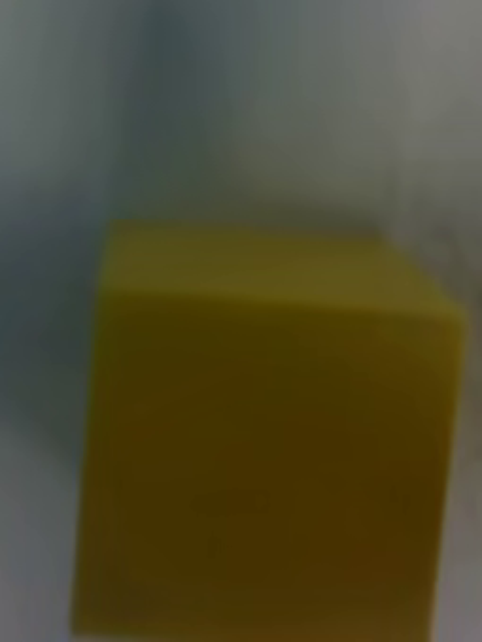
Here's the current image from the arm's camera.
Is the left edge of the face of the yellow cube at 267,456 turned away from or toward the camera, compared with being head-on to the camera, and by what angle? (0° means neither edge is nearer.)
5 degrees toward.
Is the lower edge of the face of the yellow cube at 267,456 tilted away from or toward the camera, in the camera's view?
Away.
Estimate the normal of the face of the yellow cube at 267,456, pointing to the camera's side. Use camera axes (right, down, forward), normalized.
(0.06, 0.25, -0.97)
